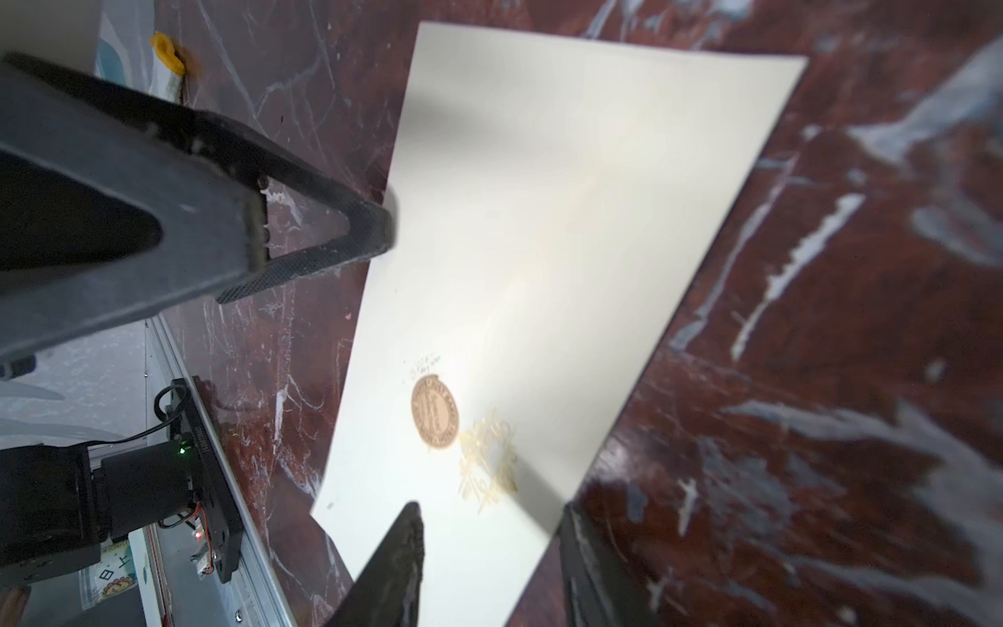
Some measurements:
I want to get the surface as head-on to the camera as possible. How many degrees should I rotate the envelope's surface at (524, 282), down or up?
0°.

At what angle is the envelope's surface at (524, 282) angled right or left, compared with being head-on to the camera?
Left by 33°.

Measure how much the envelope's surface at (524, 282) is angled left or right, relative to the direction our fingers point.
Left by 41°.

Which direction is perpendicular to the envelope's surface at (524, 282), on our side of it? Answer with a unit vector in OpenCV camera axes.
x=-0.60, y=0.06, z=-0.80

